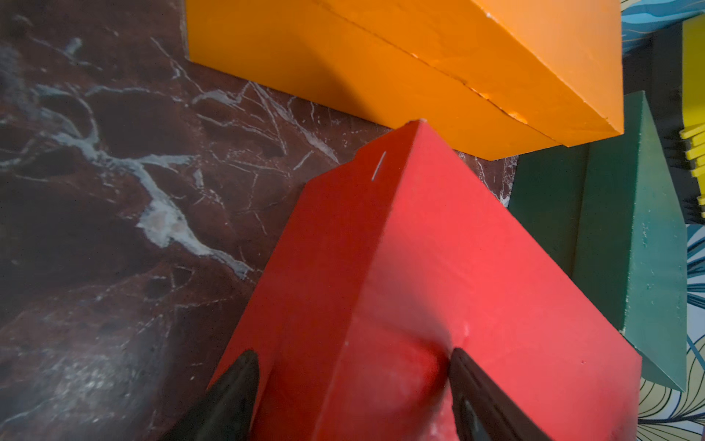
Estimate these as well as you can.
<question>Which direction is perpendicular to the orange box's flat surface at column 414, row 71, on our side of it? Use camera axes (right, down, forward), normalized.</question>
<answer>(-0.05, 1.00, -0.03)</answer>
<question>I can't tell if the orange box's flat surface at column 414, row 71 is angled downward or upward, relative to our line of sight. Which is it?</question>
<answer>down</answer>
